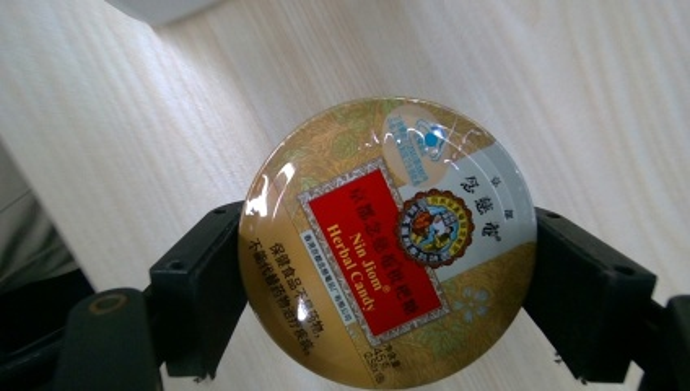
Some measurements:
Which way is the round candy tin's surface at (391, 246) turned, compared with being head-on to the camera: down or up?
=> Down
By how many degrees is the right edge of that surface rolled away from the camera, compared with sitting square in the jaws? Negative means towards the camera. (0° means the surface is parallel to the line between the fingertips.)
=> 0
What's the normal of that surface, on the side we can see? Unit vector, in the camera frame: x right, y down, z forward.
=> (0.00, 0.10, -0.99)
